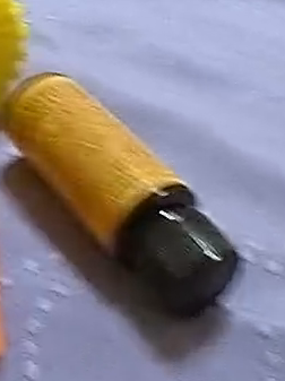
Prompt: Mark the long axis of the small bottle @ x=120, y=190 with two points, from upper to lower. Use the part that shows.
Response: x=20, y=83 and x=215, y=301

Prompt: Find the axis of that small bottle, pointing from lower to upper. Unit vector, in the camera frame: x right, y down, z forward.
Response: [-0.58, -0.63, 0.52]

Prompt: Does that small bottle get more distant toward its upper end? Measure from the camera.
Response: Yep

